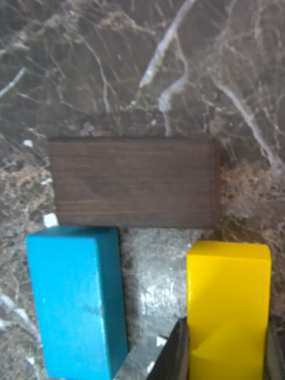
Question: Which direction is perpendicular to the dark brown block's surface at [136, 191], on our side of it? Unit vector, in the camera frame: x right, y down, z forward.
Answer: x=-0.43, y=0.15, z=-0.89

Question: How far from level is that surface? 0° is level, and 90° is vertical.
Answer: 1 degree

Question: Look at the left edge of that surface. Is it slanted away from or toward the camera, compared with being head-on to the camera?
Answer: away from the camera

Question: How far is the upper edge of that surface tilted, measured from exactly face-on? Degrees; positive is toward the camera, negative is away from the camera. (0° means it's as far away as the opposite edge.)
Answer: 10

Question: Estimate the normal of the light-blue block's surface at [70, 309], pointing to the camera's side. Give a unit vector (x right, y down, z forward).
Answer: x=-0.42, y=0.14, z=-0.90

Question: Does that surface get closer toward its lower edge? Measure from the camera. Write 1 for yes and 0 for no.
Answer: 0

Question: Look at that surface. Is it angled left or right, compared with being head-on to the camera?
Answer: left

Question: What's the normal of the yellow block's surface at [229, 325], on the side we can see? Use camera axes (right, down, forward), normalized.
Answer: x=-0.43, y=0.08, z=-0.90

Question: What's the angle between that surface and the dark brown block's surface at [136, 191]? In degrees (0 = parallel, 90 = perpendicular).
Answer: 4 degrees

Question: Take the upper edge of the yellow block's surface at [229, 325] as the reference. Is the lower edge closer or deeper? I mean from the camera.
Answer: deeper

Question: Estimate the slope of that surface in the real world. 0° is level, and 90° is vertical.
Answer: 3 degrees

